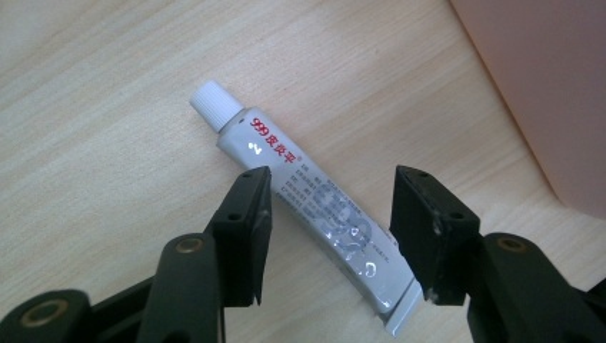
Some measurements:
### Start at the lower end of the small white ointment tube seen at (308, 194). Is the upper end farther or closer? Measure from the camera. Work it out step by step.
Ends: upper (202, 85); lower (421, 310)
Axis, lower to upper (right, down, forward): (-0.68, -0.71, -0.20)
Result: Closer.

